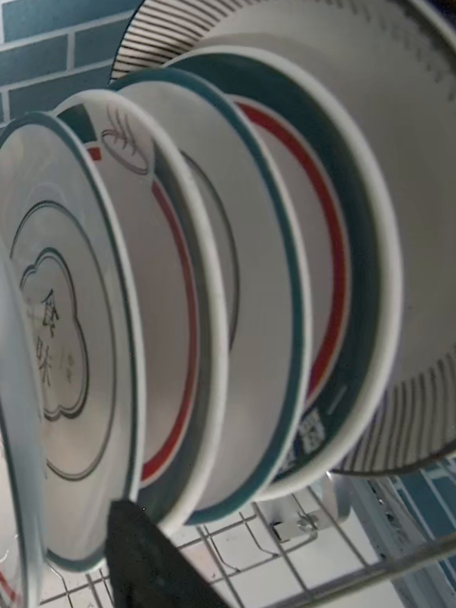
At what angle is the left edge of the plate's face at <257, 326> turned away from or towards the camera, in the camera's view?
34° away from the camera

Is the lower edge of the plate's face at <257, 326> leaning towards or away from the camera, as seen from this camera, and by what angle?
7° away from the camera

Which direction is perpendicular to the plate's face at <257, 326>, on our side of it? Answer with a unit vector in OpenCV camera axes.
(-0.59, 0.07, -0.81)

